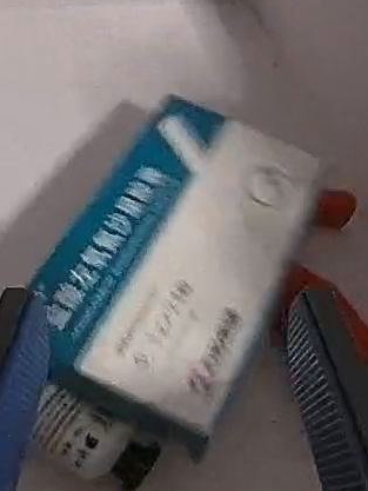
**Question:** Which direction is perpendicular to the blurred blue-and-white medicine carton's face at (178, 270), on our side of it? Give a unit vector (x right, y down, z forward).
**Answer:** (0.25, -0.55, -0.80)

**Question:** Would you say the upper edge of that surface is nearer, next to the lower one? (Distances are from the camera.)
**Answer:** No

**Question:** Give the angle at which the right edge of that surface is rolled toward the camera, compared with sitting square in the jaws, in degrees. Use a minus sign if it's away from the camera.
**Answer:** -13

